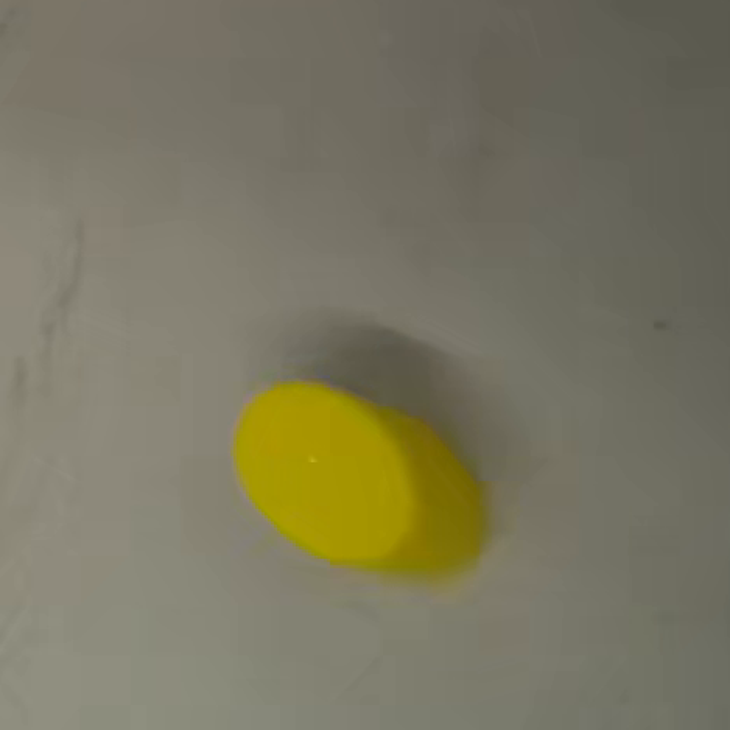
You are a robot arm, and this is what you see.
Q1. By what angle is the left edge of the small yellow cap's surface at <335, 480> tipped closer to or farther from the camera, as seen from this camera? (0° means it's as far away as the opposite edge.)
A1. 19 degrees farther

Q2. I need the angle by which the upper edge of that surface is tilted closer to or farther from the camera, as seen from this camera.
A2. 2 degrees farther

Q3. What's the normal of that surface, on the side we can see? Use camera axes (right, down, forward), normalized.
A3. (-0.31, -0.09, -0.95)

